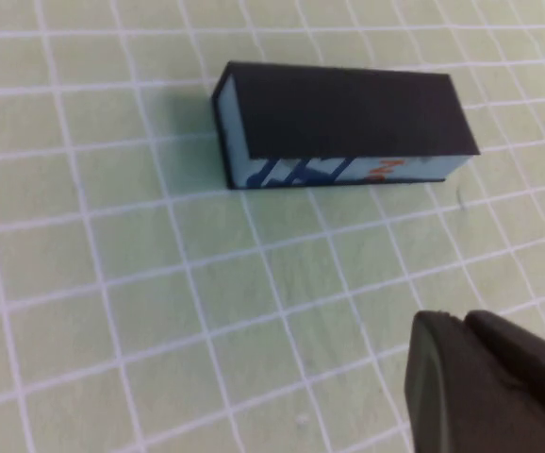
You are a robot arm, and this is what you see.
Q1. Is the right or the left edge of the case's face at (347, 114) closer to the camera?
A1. the left edge

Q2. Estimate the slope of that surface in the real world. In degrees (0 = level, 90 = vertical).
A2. 1°

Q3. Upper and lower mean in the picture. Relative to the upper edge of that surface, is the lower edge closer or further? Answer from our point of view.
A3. closer

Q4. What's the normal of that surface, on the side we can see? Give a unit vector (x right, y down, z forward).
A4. (0.38, -0.39, -0.84)

